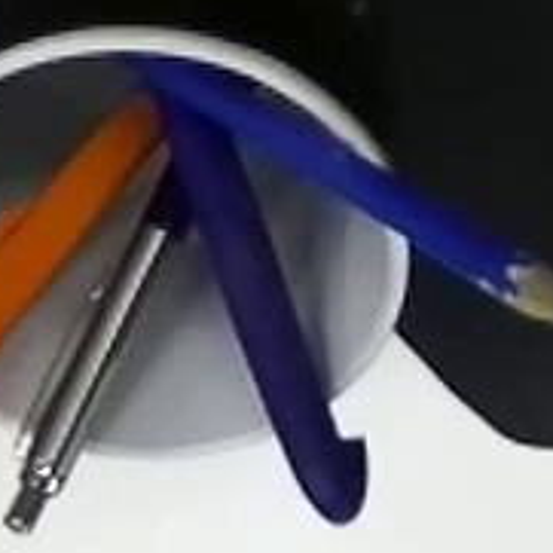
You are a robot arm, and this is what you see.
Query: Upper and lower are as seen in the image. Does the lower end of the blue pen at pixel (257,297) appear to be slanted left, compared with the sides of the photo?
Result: no
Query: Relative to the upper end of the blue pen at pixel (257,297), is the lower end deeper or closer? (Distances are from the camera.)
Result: closer
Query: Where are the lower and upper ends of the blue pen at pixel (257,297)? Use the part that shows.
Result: (344,521) and (169,70)
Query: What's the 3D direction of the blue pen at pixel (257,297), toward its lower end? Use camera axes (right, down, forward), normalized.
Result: [0.36, 0.91, -0.22]
